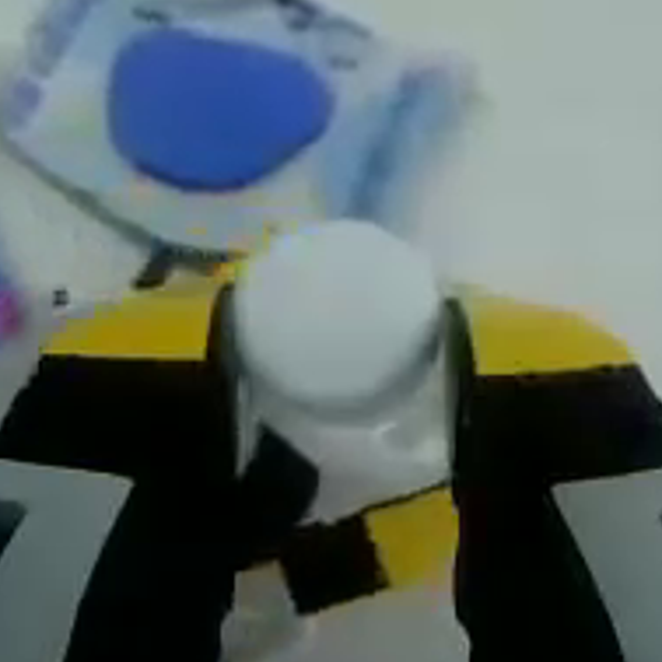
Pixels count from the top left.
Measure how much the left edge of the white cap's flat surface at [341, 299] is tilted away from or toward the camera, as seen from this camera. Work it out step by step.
Normal (right, down, forward): (-0.07, -0.50, -0.86)
Result: away by 4°
